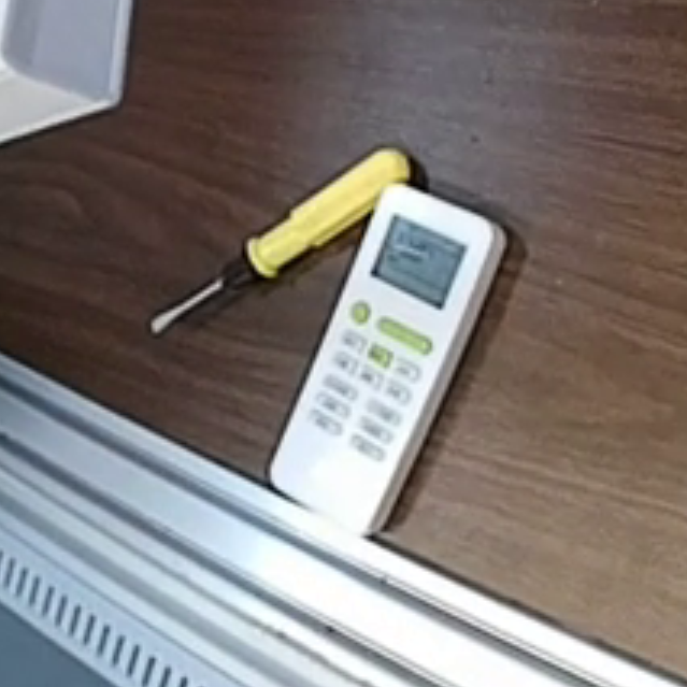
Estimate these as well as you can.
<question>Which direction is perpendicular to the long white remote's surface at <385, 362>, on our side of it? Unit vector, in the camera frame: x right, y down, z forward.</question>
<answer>[-0.52, -0.05, -0.85]</answer>
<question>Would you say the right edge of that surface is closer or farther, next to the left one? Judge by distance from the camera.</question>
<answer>Closer.</answer>
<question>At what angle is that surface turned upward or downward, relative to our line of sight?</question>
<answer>Upward by 3°.</answer>
